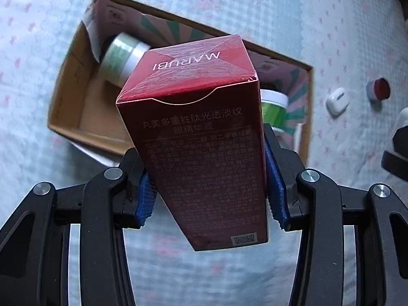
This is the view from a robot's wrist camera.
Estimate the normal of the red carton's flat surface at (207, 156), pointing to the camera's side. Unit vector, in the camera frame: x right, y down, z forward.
(0.03, 0.66, -0.75)
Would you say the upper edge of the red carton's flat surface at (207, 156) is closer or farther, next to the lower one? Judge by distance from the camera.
Closer
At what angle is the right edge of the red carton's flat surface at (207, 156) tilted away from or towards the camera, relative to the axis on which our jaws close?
Away by 3°
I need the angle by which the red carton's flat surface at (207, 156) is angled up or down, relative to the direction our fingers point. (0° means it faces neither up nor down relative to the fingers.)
Down by 6°
